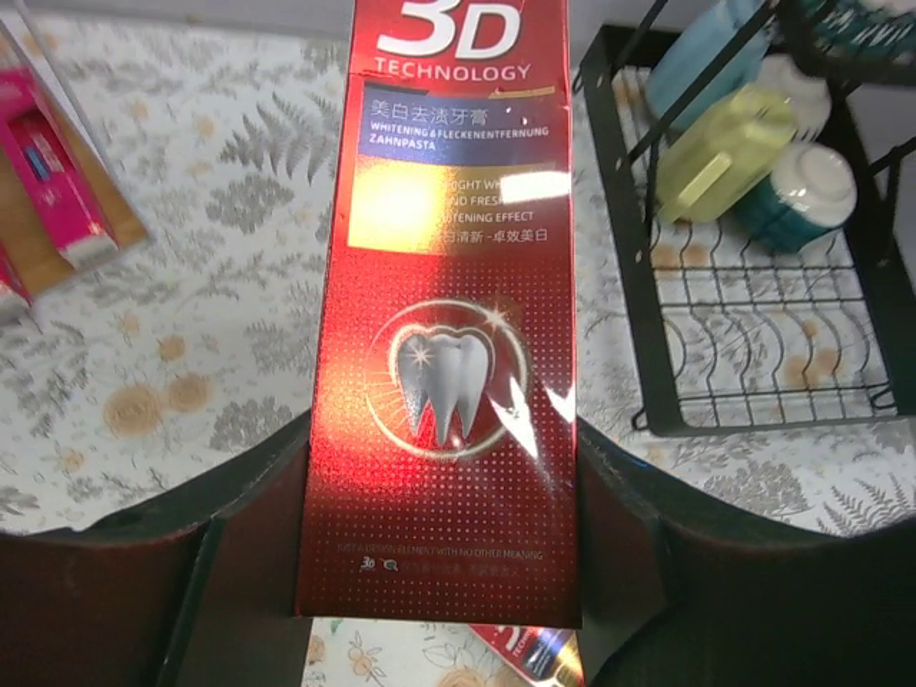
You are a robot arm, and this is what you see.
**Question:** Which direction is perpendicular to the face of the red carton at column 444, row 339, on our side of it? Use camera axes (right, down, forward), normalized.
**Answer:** (0.02, -0.29, -0.96)

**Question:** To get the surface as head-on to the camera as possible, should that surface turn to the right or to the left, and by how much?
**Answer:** 0°

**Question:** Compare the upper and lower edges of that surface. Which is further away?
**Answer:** Upper

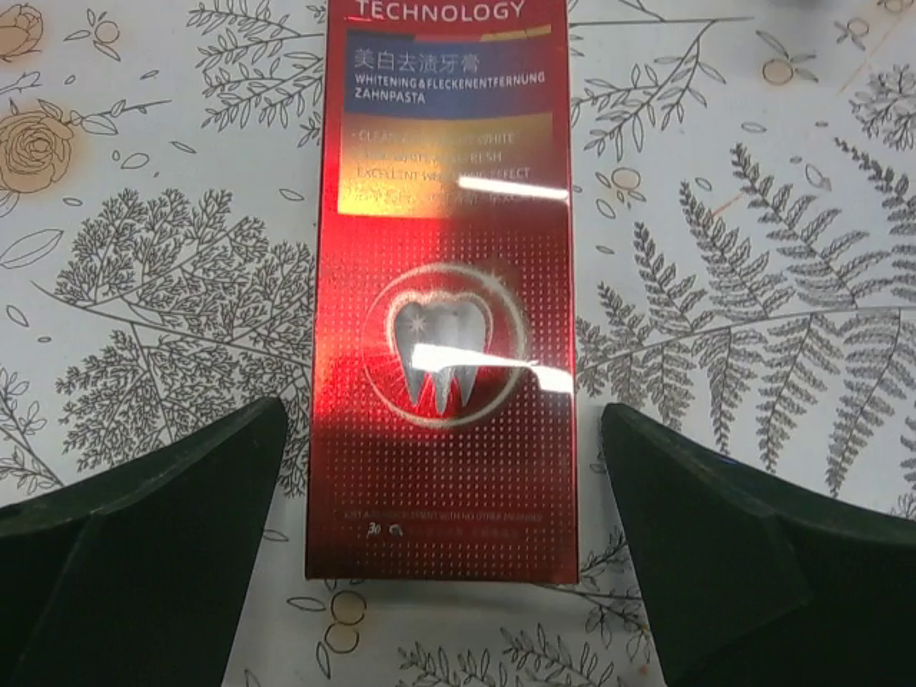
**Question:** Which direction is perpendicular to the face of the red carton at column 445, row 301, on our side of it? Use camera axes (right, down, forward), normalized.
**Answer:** (-0.01, -0.13, -0.99)

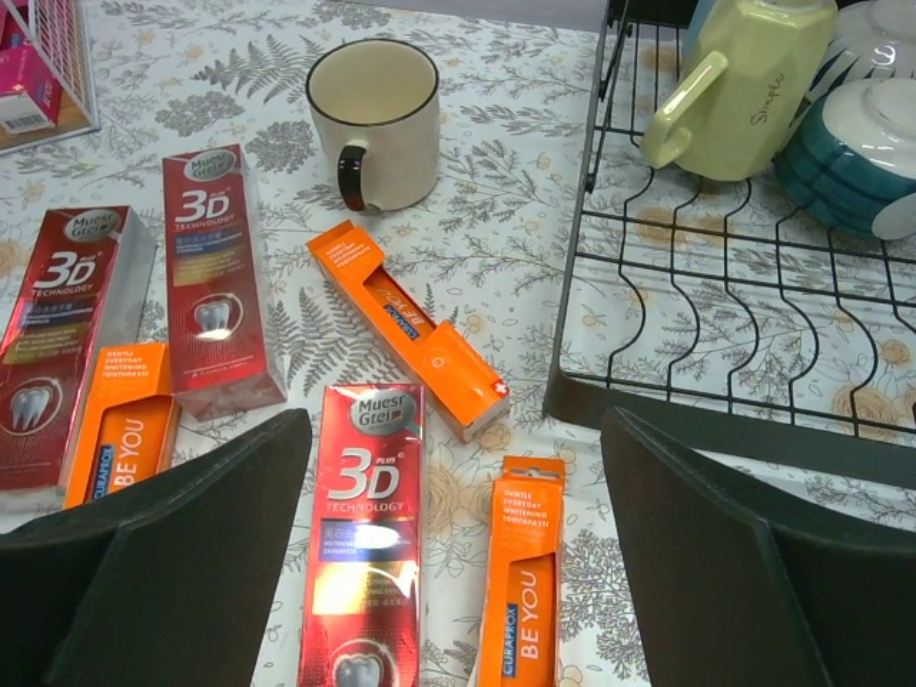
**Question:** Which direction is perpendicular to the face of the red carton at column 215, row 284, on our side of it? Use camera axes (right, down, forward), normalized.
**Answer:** (-0.01, -0.49, -0.87)

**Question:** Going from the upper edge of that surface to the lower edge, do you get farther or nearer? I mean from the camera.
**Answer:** Nearer

